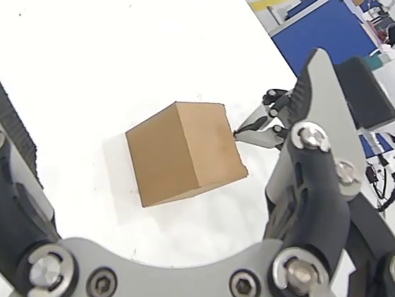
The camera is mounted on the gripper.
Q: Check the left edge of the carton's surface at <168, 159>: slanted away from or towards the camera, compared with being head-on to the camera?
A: away from the camera
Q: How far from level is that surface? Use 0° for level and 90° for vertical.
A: 88 degrees
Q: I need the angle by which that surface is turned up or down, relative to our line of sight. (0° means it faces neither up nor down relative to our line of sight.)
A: down by 8 degrees
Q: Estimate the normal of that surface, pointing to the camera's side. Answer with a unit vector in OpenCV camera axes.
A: x=-0.59, y=0.09, z=-0.80
